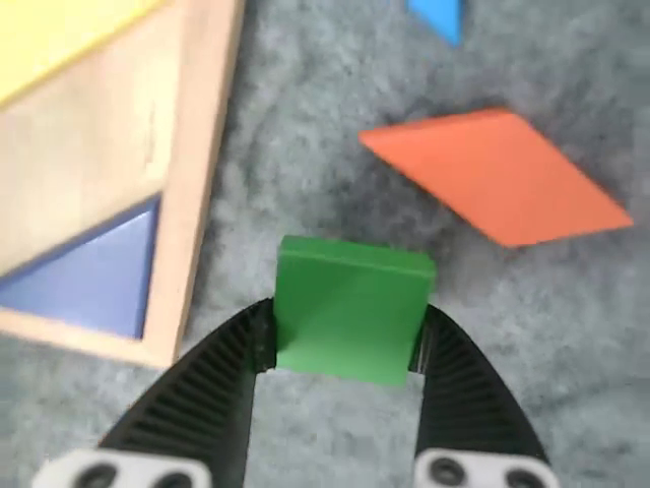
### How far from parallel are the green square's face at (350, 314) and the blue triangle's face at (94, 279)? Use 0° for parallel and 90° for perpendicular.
6°

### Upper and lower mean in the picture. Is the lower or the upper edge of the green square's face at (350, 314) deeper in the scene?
the lower edge

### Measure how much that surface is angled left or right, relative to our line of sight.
left by 6°

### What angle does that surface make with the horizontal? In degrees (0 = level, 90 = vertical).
7°

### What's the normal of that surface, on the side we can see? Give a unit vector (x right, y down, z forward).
x=-0.14, y=0.45, z=-0.88

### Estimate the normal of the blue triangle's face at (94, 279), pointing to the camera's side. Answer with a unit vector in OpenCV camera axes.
x=-0.04, y=0.49, z=-0.87

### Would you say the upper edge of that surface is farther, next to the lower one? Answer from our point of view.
no

